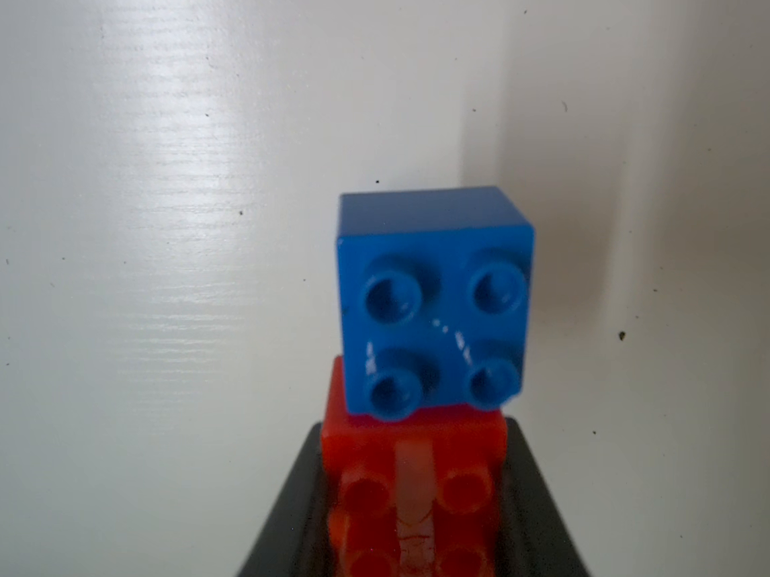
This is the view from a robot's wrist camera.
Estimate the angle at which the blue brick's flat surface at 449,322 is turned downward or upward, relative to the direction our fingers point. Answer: up by 17 degrees
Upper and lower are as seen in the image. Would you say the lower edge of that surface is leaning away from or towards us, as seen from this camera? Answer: away
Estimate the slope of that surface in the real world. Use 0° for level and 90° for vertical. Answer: 12 degrees
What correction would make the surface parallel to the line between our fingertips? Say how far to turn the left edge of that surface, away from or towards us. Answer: turn it away from us by 4 degrees
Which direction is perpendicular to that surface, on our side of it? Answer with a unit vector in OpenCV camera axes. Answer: [0.03, 0.34, -0.94]
